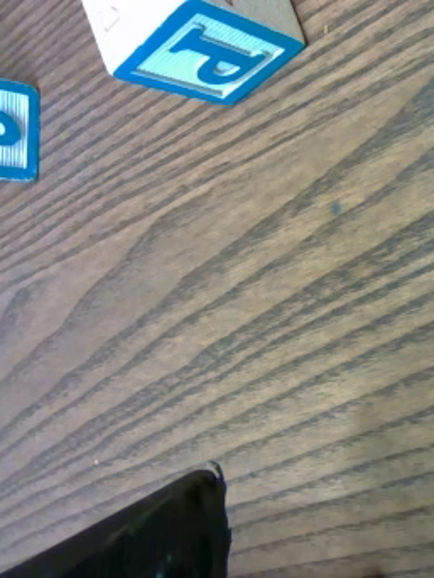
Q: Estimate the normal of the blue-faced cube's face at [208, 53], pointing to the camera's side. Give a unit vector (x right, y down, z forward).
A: [0.30, 0.92, -0.25]
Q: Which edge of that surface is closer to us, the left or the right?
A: Left.
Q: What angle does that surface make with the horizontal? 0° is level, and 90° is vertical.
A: 90°.
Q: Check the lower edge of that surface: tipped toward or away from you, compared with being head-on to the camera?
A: Away.
